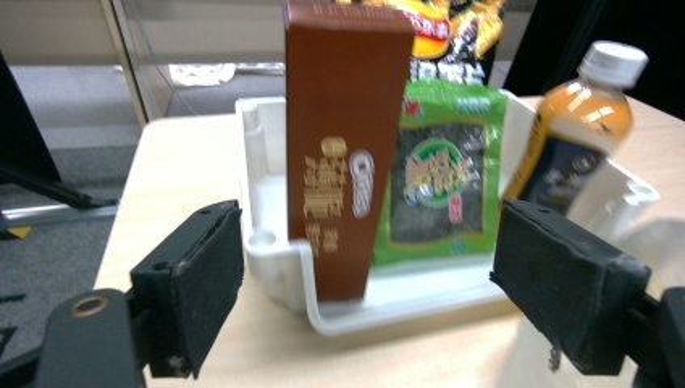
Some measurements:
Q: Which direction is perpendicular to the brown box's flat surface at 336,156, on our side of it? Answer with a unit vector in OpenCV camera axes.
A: x=0.13, y=0.59, z=-0.79
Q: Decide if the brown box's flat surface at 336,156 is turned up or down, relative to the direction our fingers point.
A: down
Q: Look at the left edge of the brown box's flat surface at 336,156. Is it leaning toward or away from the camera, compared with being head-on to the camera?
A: toward
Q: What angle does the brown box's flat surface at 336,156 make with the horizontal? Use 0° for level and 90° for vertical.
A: 87°
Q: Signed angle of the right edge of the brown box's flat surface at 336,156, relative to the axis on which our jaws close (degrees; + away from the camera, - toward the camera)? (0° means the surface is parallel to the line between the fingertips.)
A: 8
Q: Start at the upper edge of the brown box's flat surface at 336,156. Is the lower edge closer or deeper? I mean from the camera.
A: deeper
